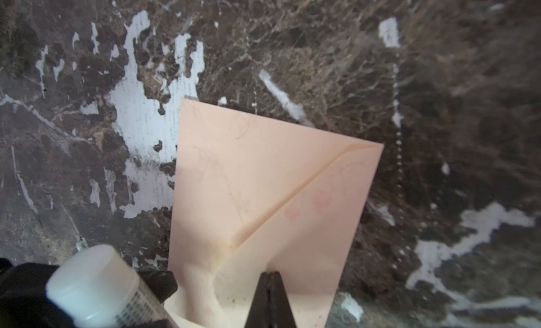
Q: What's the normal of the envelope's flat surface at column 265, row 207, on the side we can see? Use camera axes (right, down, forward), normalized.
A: x=-0.35, y=0.15, z=-0.92
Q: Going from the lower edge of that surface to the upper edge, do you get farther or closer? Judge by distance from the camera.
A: Closer.
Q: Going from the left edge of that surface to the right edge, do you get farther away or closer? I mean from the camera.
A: Closer.
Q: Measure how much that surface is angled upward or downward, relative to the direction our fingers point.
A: 19° upward.
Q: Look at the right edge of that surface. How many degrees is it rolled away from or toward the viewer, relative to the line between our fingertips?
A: 22° toward the viewer.
